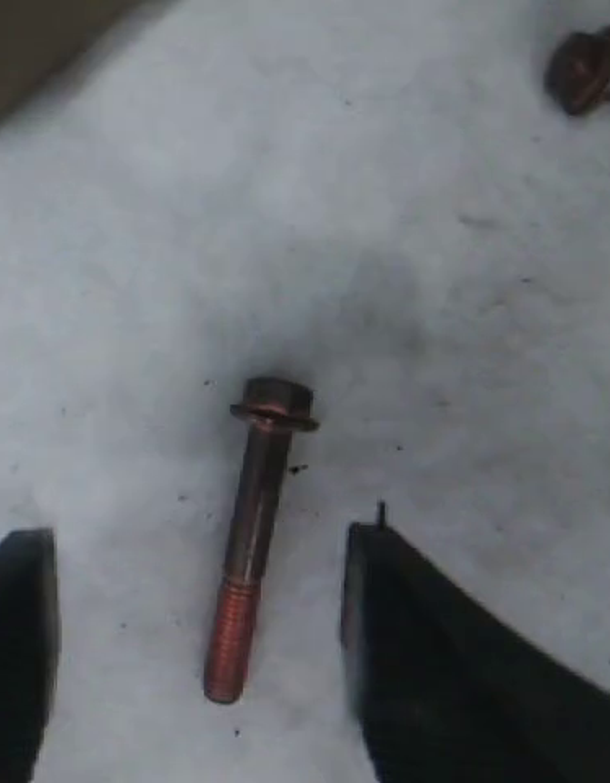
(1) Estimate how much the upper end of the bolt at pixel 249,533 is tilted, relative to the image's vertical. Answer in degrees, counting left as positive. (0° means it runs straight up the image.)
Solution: -11
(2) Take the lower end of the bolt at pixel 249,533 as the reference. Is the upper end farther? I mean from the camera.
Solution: Nope.
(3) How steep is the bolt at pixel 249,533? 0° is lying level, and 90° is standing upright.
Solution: 4°.
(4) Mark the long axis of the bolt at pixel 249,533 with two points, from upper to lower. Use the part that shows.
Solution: 280,379 and 217,702
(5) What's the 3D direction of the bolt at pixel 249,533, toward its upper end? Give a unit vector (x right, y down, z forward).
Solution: (0.19, -0.98, -0.09)
